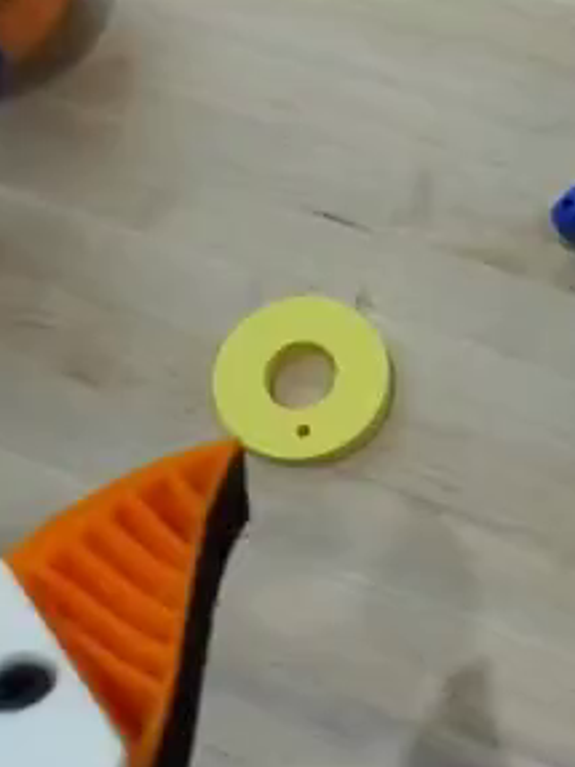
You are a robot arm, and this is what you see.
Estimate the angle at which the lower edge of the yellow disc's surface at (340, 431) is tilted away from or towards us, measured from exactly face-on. 20° towards us
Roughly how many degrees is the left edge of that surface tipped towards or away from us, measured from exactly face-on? 11° away from us
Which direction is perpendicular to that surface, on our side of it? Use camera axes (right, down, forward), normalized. x=-0.22, y=-0.38, z=-0.90
